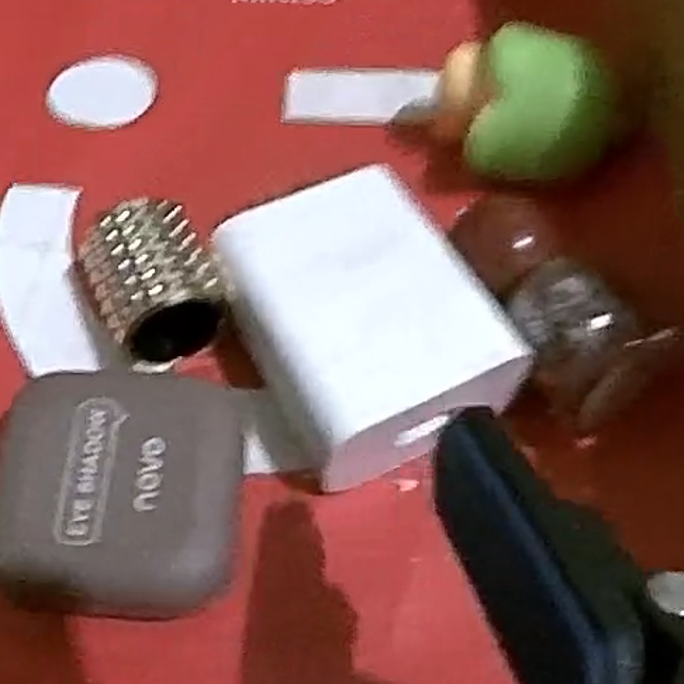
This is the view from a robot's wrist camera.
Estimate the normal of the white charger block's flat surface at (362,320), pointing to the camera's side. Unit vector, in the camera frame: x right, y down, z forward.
(0.02, -0.55, -0.84)
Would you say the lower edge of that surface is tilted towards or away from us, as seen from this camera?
towards
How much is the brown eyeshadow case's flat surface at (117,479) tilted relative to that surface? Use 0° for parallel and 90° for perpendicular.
2 deg
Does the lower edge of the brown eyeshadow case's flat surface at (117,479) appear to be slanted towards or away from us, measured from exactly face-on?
towards
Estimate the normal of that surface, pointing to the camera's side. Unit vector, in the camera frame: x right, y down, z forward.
(0.03, -0.52, -0.85)
